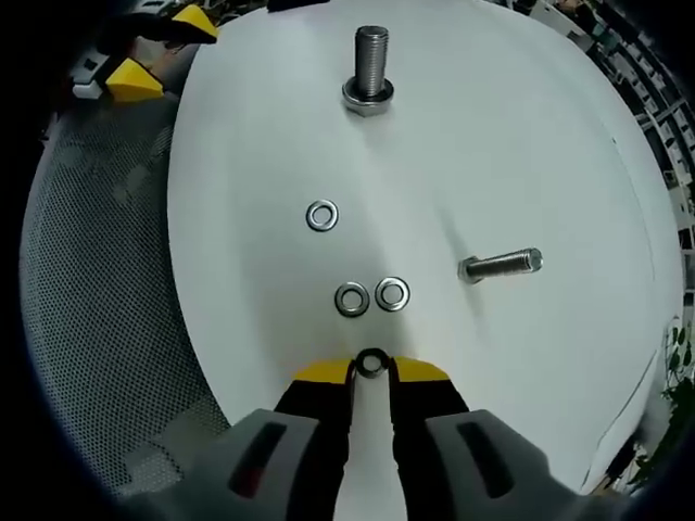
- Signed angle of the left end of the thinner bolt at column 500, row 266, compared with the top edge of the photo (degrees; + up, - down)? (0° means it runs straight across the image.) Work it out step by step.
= Ends: left column 458, row 272; right column 542, row 258
Result: -10
